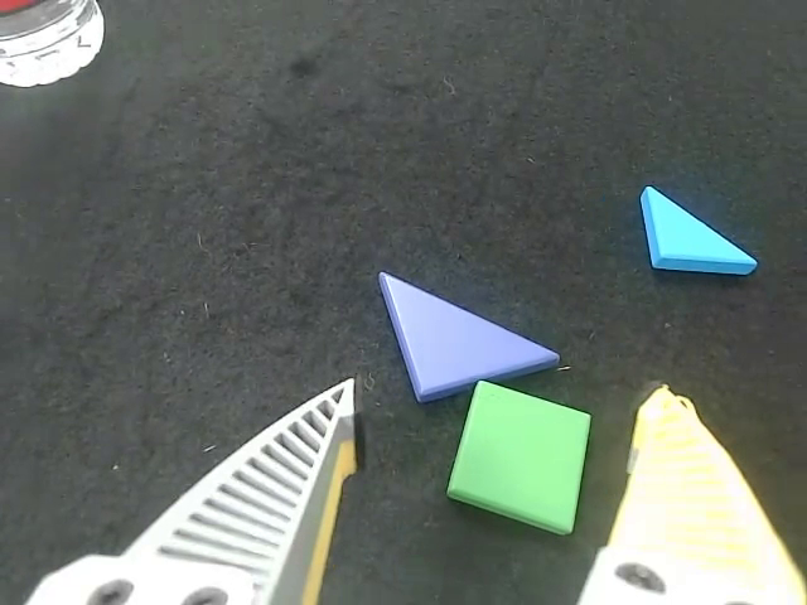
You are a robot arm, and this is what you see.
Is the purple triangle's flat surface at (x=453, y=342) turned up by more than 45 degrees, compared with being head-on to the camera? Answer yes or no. No.
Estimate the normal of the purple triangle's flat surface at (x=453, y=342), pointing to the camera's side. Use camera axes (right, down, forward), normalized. [0.03, -0.46, -0.89]
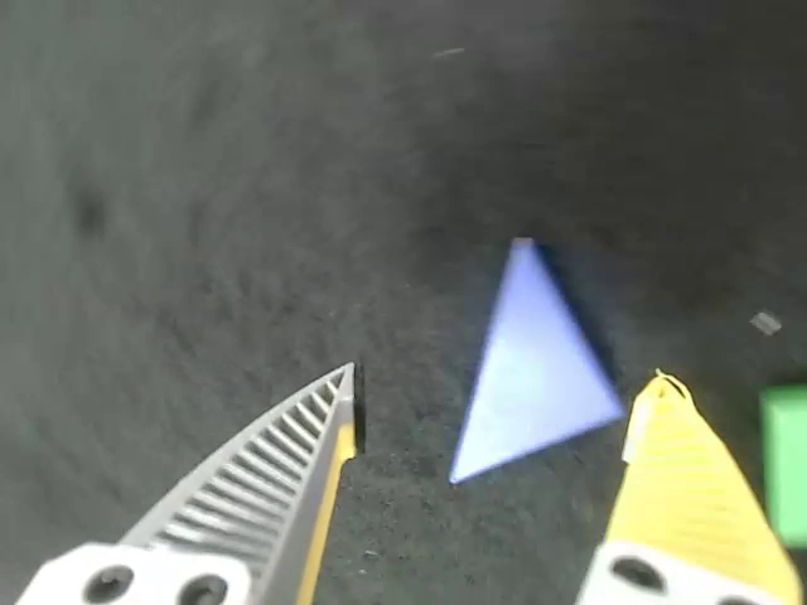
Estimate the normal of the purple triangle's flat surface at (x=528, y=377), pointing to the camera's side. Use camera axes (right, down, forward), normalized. [-0.30, 0.24, -0.92]
